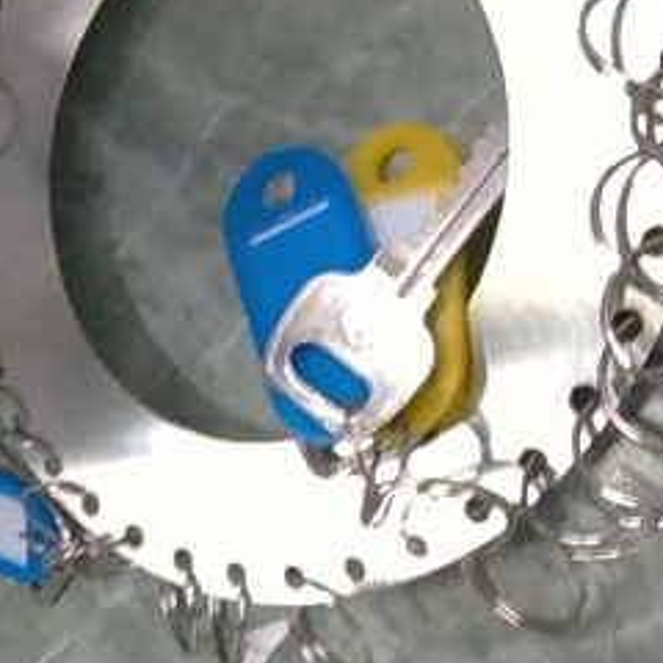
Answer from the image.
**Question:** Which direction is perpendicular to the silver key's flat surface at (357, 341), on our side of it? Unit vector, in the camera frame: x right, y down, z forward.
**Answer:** [-0.32, -0.24, -0.92]

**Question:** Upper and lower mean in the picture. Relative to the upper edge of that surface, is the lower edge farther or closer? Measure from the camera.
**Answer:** closer

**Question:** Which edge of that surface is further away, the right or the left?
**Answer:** the left edge

